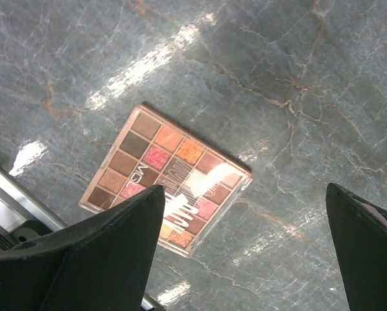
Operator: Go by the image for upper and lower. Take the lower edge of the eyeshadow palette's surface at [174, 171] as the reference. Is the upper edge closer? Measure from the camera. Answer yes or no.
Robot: yes
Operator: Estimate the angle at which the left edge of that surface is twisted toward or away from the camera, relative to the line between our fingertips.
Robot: 5 deg toward
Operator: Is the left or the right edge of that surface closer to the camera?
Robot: right
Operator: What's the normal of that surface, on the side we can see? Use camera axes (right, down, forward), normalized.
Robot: x=-0.09, y=0.38, z=-0.92
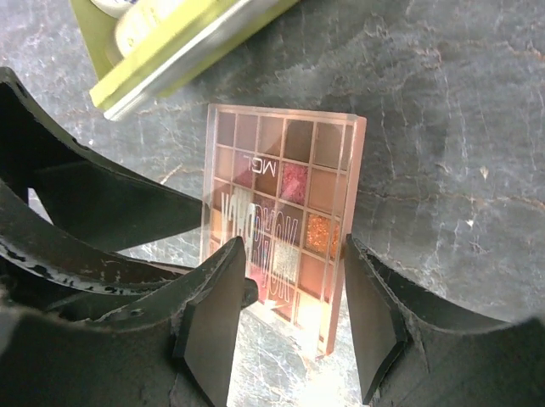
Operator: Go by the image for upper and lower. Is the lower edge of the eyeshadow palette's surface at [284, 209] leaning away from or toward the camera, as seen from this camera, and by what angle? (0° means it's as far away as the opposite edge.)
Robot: 3 deg away
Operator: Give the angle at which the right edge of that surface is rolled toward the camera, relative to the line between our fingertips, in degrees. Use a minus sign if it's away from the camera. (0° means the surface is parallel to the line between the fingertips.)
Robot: 43
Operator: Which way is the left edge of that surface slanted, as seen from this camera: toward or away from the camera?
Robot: away
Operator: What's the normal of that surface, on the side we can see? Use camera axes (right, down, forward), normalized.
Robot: x=-0.73, y=0.02, z=-0.69
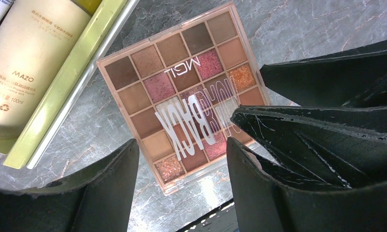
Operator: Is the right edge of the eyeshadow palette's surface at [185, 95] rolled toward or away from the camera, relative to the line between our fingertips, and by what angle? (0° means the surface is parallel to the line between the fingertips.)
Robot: 6 deg away
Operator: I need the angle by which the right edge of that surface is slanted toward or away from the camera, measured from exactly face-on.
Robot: 6 deg away
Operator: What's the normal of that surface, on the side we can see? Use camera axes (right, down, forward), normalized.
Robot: x=0.15, y=0.08, z=-0.99
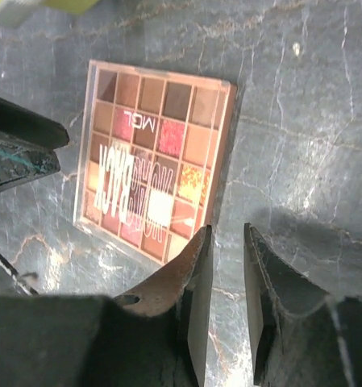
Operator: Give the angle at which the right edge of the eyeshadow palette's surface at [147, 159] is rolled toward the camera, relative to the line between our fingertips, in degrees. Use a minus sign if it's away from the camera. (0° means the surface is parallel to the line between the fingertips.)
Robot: 36
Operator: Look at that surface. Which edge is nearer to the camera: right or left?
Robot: right
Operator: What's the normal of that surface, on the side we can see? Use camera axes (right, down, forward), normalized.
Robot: x=-0.70, y=0.09, z=-0.70
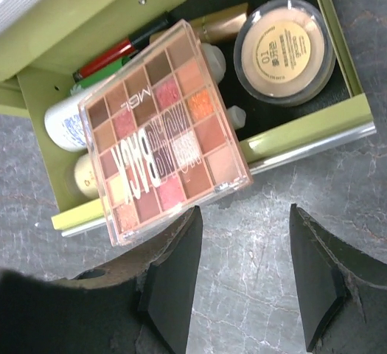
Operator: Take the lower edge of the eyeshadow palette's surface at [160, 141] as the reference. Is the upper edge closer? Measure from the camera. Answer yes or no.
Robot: no
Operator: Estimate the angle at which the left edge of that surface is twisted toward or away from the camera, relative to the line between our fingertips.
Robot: 25 deg away
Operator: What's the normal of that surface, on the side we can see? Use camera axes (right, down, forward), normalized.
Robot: x=-0.57, y=-0.09, z=-0.82
